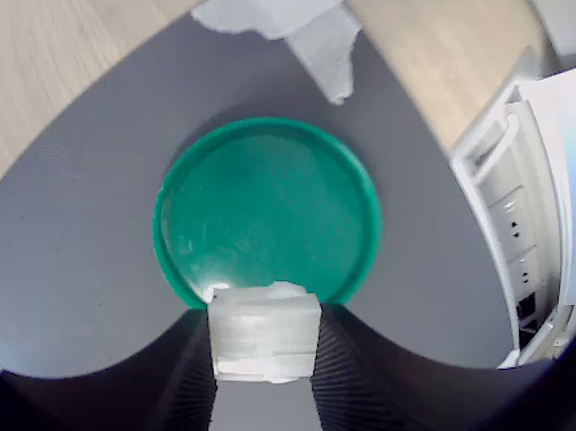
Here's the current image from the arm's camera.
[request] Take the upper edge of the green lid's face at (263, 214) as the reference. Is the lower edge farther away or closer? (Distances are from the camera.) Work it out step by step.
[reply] Normal (right, down, forward): x=0.20, y=0.17, z=-0.96
Result: farther away
